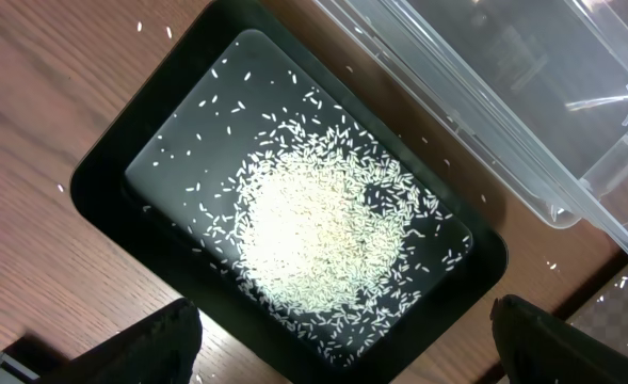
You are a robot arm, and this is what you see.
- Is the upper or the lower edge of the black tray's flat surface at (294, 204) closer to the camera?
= The upper edge
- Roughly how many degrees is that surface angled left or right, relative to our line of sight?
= Left by 7 deg
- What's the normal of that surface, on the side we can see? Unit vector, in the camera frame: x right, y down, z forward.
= [-0.07, 0.18, -0.98]
